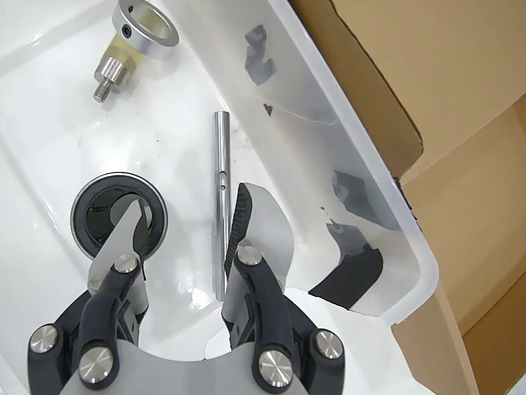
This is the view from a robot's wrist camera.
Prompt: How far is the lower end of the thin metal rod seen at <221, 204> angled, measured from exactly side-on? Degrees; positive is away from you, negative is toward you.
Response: 2

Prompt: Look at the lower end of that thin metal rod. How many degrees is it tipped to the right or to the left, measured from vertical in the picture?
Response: 1 deg to the left

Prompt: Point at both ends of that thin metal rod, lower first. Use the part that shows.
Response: <219, 300> and <222, 110>

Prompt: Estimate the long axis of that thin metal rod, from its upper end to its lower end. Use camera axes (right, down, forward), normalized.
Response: x=-0.02, y=1.00, z=0.00

